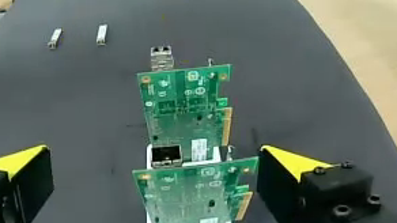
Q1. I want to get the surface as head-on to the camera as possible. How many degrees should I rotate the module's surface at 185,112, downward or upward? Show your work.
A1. Normal (right, down, forward): (0.14, 0.75, -0.65)
Result: Turn it up by 49°.

